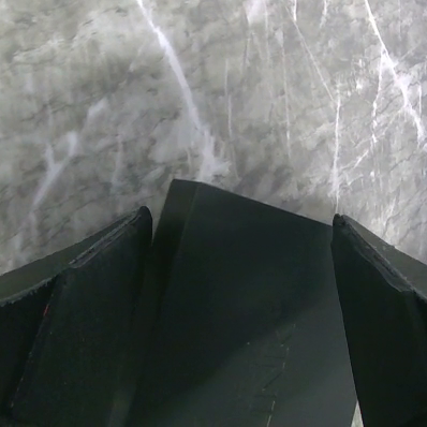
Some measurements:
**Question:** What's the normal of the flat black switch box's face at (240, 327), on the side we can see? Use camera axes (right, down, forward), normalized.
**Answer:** (0.44, 0.12, -0.89)

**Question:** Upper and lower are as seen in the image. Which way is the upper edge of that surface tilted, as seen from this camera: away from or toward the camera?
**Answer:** Toward

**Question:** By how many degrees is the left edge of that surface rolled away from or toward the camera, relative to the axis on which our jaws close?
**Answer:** 32° toward

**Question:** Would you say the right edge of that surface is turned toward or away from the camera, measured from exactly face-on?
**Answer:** Away

